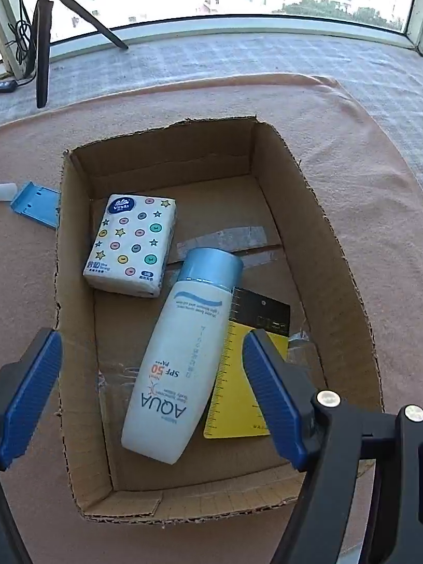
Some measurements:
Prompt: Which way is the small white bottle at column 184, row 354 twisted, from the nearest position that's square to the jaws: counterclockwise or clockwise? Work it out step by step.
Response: Ends: upper column 218, row 249; lower column 145, row 455
Axis, lower to upper (right, down, forward): [0.27, -0.87, 0.42]
Fingers: [-0.18, -0.35, 0.92]
Result: clockwise

